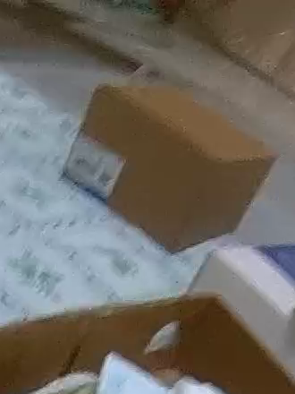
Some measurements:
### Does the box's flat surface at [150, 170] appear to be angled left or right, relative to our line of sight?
left

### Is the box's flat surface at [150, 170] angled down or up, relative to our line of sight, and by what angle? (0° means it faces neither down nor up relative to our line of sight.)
3 deg down

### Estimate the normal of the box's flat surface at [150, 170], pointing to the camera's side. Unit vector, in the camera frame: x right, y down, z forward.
x=-0.43, y=0.09, z=-0.90

